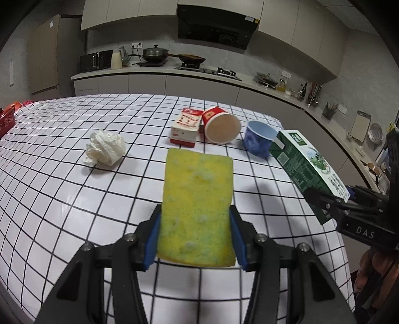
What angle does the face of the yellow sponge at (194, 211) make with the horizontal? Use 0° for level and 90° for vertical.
12 deg
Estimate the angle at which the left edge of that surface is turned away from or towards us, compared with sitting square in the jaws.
8 deg towards
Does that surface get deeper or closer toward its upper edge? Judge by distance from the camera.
Deeper
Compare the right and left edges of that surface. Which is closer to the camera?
Left
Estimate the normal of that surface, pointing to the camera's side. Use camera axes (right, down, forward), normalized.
(0.17, -0.59, -0.79)
